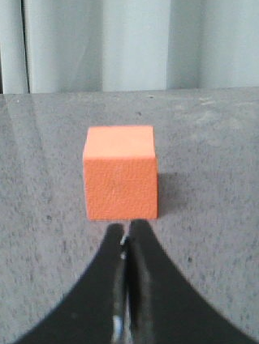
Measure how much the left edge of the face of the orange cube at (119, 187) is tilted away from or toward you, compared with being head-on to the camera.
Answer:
2 degrees away
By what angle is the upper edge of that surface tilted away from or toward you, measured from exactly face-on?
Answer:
31 degrees toward
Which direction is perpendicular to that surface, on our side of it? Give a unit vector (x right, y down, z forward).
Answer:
(-0.01, 0.49, -0.87)
